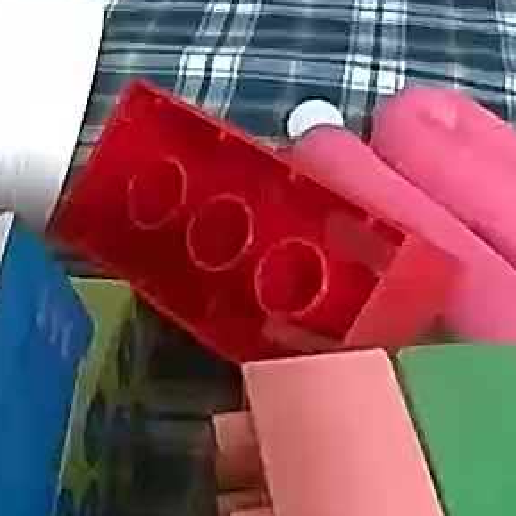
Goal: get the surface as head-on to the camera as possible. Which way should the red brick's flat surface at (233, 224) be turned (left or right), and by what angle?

Turn it right by 34°.

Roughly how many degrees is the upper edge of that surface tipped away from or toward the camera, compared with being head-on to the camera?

Away by 5°.

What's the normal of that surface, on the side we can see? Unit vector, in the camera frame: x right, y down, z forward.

[-0.55, -0.05, -0.84]

